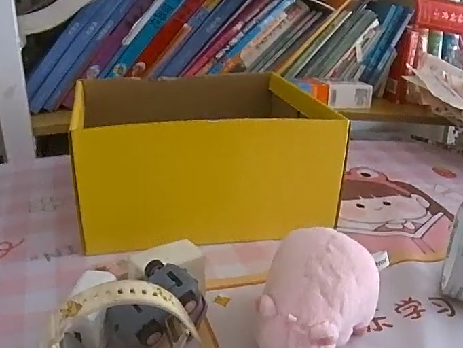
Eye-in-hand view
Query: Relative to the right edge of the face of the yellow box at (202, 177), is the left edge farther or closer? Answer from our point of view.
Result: closer
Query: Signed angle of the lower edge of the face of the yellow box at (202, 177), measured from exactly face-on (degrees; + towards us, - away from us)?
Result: -24
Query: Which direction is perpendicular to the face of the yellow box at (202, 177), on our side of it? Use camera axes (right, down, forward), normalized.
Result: x=0.23, y=0.40, z=-0.89
